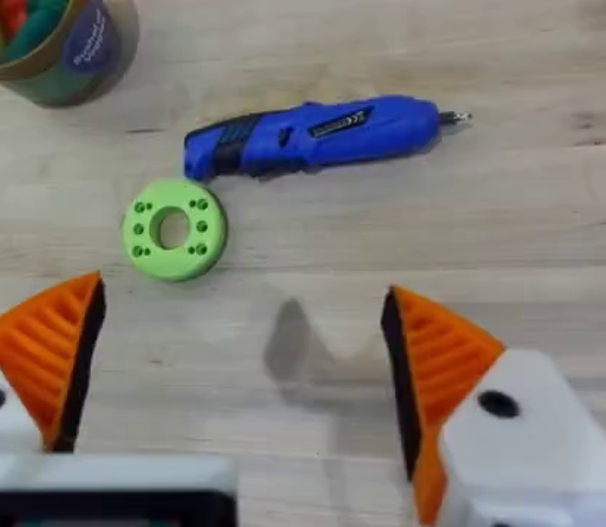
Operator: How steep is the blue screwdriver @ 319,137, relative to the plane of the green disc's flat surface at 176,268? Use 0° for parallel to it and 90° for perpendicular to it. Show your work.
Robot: Ends: right 470,115; left 182,157
Axis, left to right (right, down, forward): [0.99, -0.08, -0.14]
Other normal: [-0.12, -0.13, -0.98]
Result: 1°
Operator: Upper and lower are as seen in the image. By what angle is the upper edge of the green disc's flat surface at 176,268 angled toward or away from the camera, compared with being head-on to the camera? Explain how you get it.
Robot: Normal (right, down, forward): [-0.12, -0.13, -0.98]
Result: 8° away from the camera
